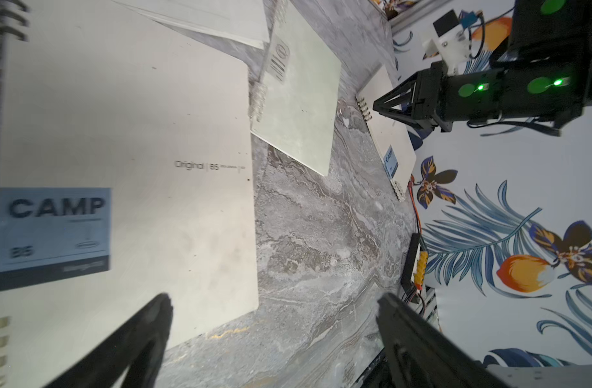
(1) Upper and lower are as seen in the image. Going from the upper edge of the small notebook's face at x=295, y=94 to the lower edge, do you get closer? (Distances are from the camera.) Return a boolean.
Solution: true
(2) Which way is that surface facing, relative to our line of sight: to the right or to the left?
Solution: right
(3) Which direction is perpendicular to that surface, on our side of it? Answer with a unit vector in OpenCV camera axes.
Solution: [0.70, -0.08, -0.71]
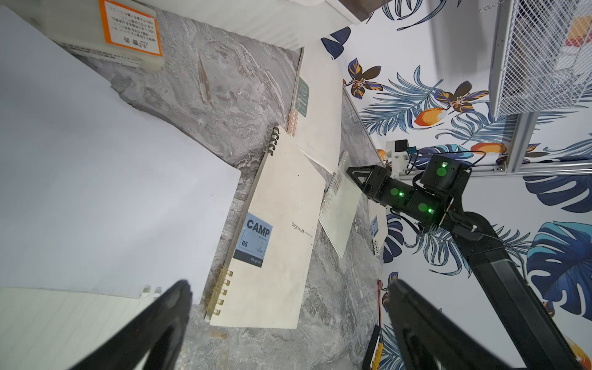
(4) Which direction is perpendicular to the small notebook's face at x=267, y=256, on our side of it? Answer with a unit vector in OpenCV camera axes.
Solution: [0.81, -0.04, -0.58]
